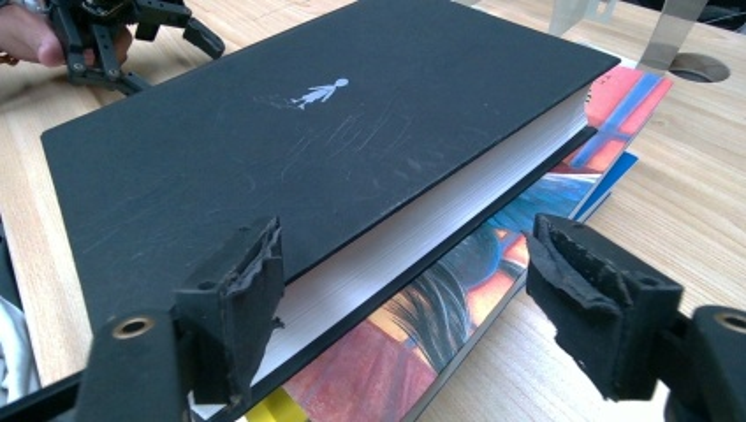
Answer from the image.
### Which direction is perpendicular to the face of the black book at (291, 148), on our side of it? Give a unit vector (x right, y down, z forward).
(-0.07, -0.63, -0.77)

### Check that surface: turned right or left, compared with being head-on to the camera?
Left

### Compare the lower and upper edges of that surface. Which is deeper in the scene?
Upper

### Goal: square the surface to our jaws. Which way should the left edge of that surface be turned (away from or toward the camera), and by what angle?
Turn it toward the camera by 5 degrees

